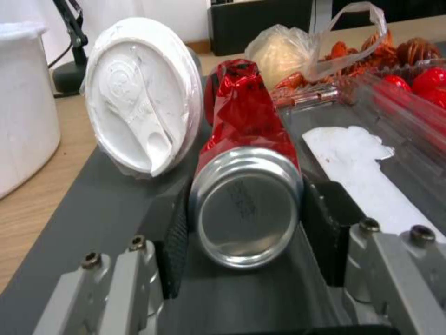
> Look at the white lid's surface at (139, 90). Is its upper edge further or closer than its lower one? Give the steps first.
Normal (right, down, forward): (0.01, 0.41, -0.91)
Result: closer
